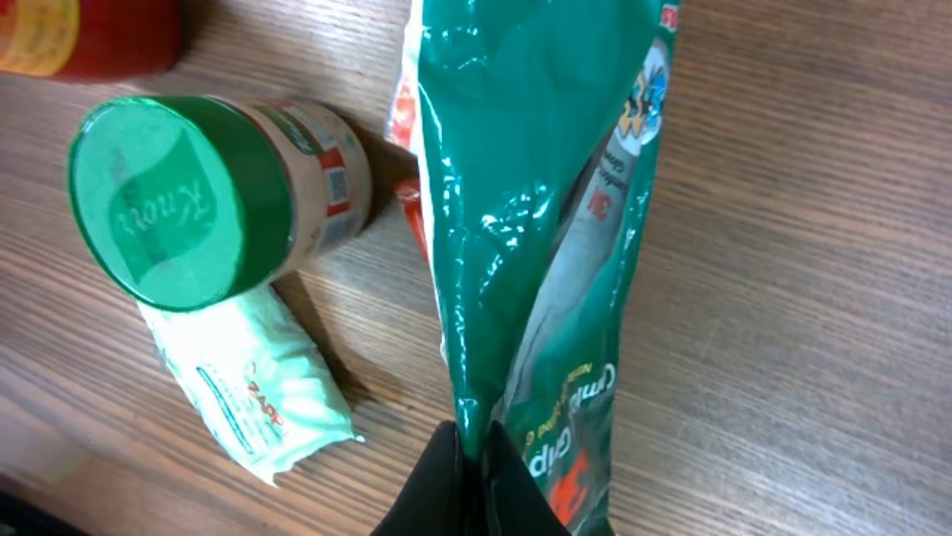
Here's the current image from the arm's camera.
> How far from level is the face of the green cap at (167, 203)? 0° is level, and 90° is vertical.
1 degree
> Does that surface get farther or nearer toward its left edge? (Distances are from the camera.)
farther
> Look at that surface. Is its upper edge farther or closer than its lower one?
closer
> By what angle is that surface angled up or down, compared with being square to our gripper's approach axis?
7 degrees up
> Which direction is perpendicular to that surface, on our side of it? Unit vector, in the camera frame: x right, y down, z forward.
x=-0.24, y=0.29, z=-0.93
